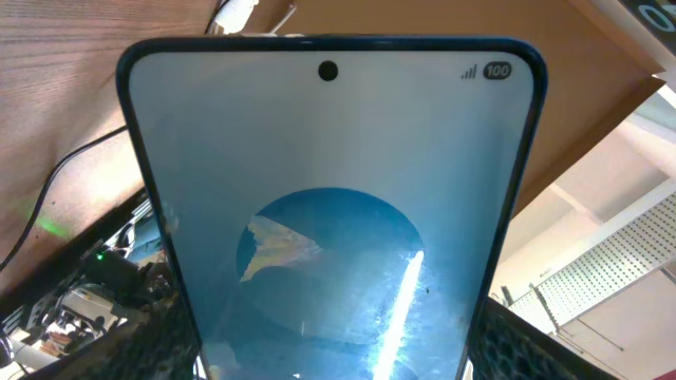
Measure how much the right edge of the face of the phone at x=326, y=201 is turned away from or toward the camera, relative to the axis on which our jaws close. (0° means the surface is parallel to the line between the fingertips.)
1 degree toward
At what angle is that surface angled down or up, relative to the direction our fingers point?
0 degrees
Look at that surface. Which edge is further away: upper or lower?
lower
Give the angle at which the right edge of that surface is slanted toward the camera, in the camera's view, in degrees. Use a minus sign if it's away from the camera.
3
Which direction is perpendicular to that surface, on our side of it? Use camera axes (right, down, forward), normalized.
(-0.02, 0.45, -0.89)
